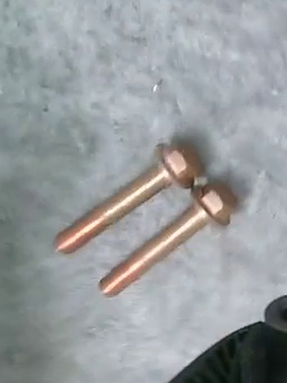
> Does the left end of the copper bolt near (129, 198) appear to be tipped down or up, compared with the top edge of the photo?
down
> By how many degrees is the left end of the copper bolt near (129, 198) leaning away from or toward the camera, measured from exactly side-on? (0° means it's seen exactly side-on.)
35° away
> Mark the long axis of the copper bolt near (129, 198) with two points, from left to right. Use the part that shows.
(57, 249) and (195, 150)
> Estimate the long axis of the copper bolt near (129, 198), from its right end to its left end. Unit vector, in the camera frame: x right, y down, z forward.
[-0.67, 0.52, 0.53]
